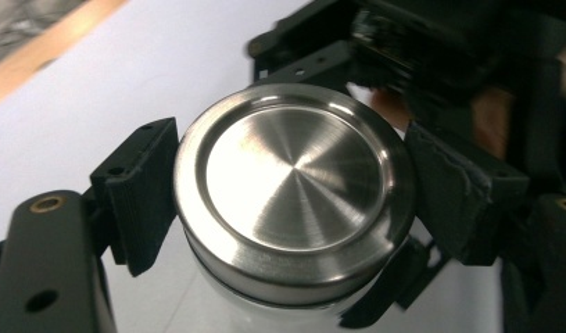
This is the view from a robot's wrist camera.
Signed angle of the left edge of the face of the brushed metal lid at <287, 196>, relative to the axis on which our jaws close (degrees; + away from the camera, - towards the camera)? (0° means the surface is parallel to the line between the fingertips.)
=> -1
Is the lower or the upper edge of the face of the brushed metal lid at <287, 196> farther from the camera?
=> Upper.
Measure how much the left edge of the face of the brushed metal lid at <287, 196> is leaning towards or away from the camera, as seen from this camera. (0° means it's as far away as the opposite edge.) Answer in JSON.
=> {"direction": "towards", "degrees": 4}
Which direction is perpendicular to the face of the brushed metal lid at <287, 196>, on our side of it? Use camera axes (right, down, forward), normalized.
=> [0.06, -0.48, -0.88]
